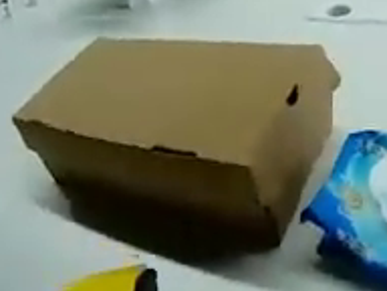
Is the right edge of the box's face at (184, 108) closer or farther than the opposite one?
Closer
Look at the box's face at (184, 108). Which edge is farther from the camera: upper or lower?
Upper
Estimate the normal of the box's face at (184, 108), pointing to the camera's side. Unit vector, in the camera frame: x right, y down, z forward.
[-0.31, -0.73, -0.61]
